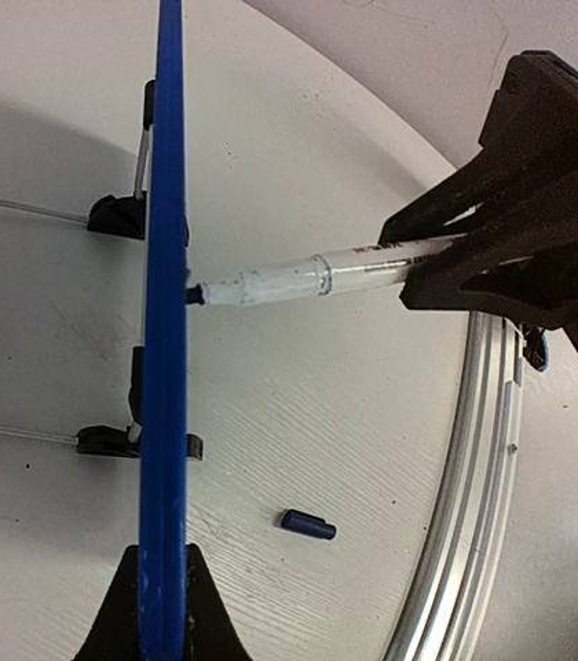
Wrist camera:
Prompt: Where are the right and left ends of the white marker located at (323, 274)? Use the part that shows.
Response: (458, 248) and (189, 302)

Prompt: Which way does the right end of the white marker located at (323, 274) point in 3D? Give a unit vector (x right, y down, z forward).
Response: (0.88, -0.21, 0.42)

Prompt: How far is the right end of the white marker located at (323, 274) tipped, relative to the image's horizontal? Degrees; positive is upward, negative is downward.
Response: 11

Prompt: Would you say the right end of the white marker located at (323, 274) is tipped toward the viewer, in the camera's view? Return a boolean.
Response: false

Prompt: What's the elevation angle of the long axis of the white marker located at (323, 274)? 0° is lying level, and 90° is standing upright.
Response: 14 deg

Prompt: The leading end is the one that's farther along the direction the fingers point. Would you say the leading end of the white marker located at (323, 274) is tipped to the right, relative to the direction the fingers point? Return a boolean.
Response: true

